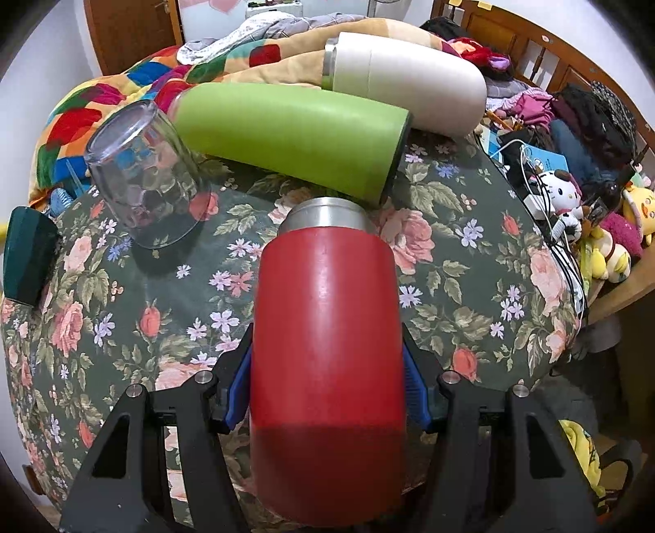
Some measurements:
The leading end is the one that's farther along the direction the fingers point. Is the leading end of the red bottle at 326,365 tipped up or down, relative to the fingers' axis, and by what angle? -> 49° up
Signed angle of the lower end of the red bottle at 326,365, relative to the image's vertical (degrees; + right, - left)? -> -1
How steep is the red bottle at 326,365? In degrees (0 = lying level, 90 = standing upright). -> 2°
